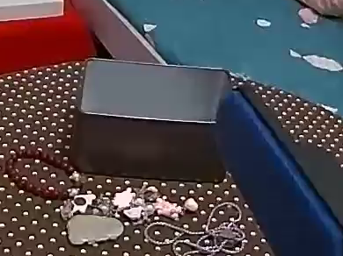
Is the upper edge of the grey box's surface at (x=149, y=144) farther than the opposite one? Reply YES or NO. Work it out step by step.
Normal (right, down, forward): [0.07, 0.59, -0.81]
Result: NO
